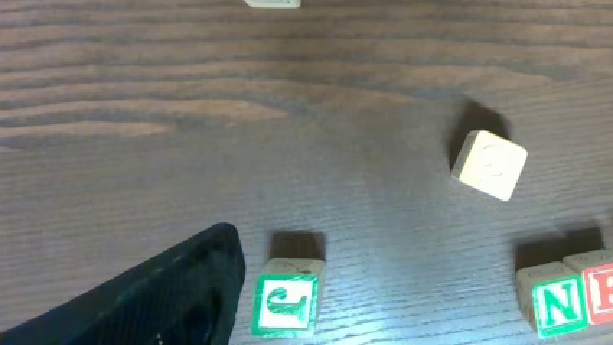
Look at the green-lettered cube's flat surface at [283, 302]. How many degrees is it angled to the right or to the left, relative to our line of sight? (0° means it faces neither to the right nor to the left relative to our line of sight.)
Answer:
8 degrees to the left
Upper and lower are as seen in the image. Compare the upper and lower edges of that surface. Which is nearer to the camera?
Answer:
the upper edge
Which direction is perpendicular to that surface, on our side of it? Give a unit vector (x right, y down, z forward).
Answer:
x=-0.10, y=0.11, z=-0.99
